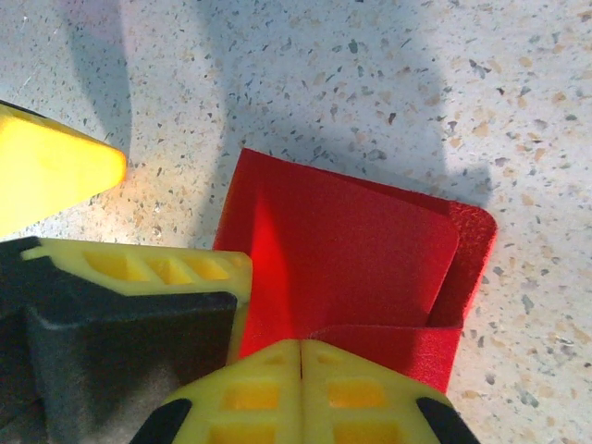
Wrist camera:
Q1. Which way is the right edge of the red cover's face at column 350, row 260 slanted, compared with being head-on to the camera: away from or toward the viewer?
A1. Toward

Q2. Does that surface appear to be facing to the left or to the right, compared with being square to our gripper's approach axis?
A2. Left

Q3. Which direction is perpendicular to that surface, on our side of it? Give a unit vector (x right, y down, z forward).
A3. (-0.43, -0.08, -0.90)

